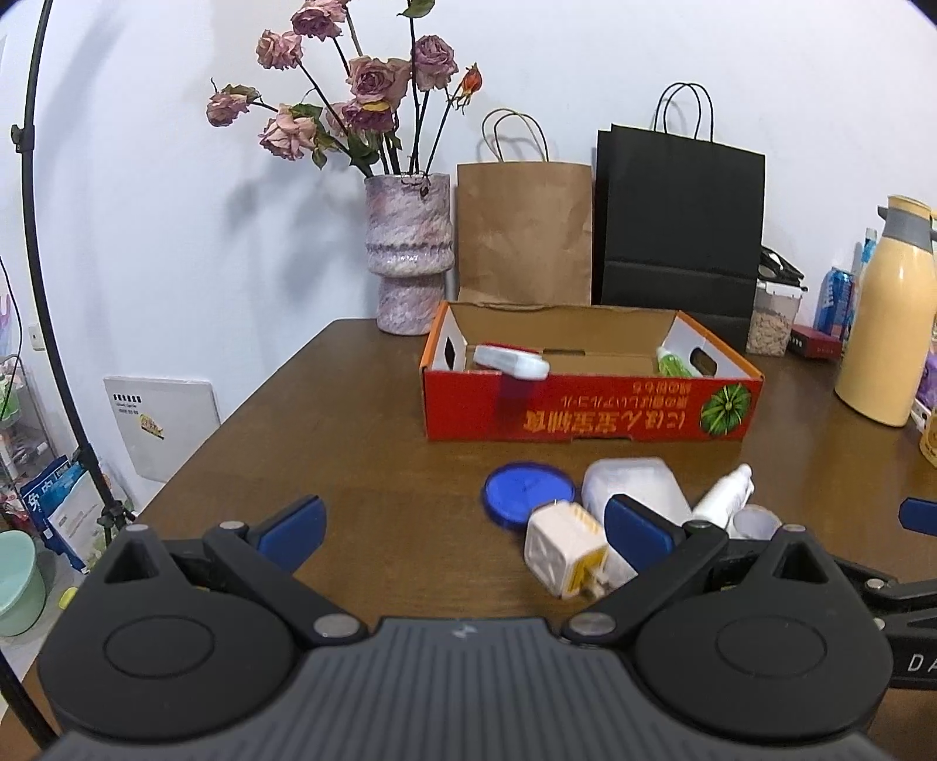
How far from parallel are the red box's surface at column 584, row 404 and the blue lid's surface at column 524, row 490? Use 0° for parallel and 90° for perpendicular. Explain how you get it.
Normal (right, down, forward): x=-0.03, y=0.48, z=-0.88
Other normal: x=-0.02, y=-0.90, z=-0.44
Result: 88 degrees
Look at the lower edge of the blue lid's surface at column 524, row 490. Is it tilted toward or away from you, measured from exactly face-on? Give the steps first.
Normal (right, down, forward): x=-0.02, y=-0.90, z=-0.44
Result: toward me
